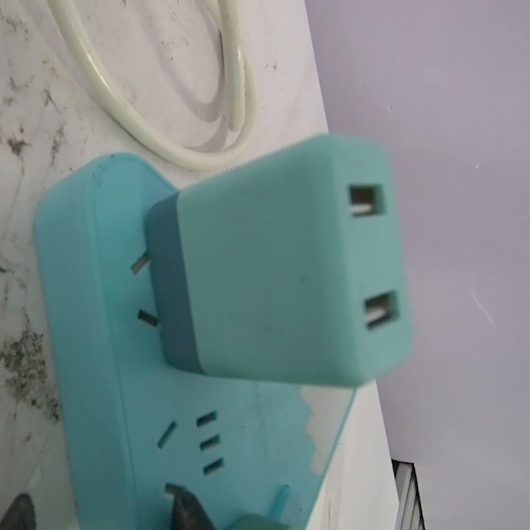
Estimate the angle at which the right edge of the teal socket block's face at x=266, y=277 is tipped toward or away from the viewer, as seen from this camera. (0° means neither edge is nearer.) toward by 28 deg
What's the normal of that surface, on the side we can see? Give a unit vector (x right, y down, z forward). [-0.47, 0.08, -0.88]
